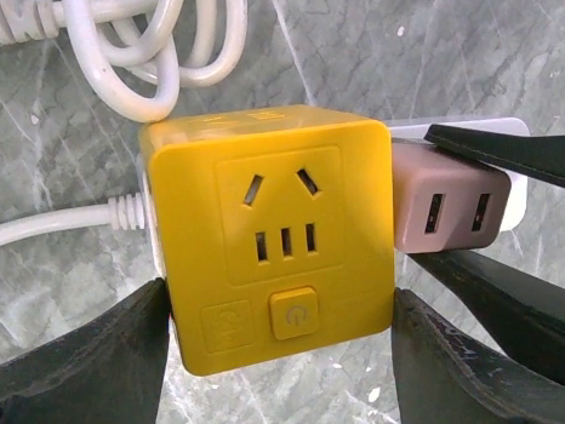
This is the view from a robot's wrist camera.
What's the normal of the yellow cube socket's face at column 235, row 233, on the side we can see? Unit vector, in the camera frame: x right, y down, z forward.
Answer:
(0.28, 0.23, -0.93)
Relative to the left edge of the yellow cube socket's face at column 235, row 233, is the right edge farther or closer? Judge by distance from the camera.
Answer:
farther
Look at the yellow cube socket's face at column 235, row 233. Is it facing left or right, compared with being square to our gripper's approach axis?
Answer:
right
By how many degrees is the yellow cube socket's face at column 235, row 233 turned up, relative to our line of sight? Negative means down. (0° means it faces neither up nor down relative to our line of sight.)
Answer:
-16
